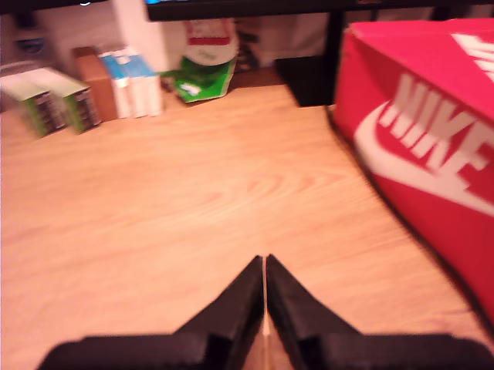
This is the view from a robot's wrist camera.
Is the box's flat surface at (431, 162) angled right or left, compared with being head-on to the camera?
Left
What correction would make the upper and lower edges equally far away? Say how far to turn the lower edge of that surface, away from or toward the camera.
0°
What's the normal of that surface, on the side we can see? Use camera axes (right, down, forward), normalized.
(-0.99, 0.02, -0.17)
